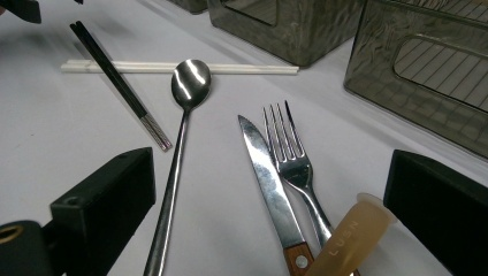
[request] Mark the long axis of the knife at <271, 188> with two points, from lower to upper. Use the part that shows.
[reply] <304, 274> and <243, 113>
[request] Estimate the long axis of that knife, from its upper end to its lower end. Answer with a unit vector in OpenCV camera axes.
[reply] x=0.25, y=0.71, z=-0.66
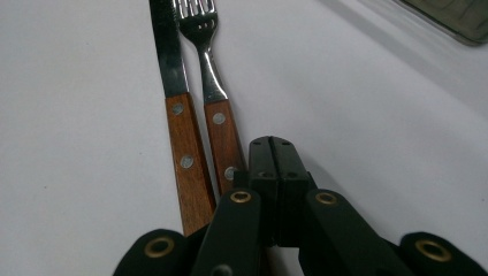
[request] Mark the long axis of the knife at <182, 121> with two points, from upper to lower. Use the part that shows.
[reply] <158, 0> and <203, 231>
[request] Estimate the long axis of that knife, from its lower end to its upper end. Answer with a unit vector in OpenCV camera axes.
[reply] x=-0.27, y=-0.87, z=0.41
